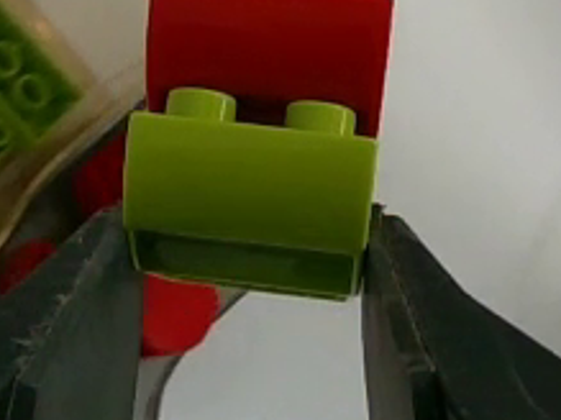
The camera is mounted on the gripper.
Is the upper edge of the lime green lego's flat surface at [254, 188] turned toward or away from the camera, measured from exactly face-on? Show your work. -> Normal (right, down, forward): [-0.09, 0.19, -0.98]
Result: Toward the camera.
